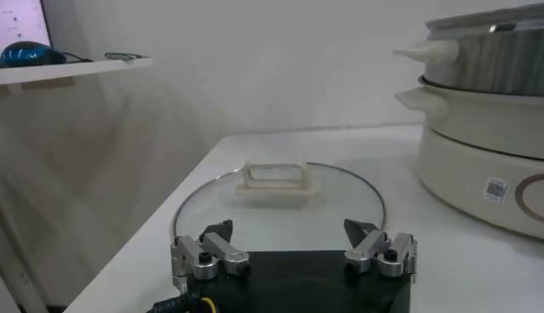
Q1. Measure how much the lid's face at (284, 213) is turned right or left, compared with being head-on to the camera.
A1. Left by 8°.

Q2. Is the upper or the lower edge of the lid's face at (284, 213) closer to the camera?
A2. The lower edge.

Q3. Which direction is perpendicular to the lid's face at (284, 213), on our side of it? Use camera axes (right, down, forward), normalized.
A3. [-0.10, -0.92, -0.38]

